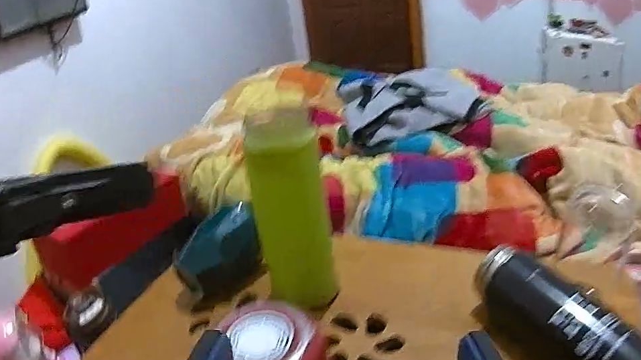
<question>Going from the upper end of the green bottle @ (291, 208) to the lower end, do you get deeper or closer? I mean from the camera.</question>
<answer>deeper</answer>
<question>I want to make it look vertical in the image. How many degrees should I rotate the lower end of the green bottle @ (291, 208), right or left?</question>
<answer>turn it left by 6°</answer>
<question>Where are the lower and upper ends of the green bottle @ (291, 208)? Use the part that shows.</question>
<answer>(302, 309) and (281, 107)</answer>
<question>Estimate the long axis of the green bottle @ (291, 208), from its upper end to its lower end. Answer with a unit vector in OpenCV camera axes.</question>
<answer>[0.06, 0.92, 0.38]</answer>
